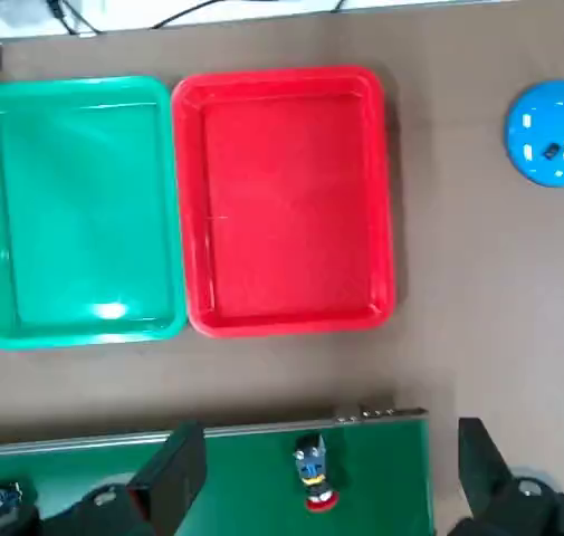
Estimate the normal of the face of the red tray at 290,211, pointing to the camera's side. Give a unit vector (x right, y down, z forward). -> [-0.16, 0.03, -0.99]
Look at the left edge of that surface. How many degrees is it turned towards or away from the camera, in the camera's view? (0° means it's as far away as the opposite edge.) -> 8 degrees away.
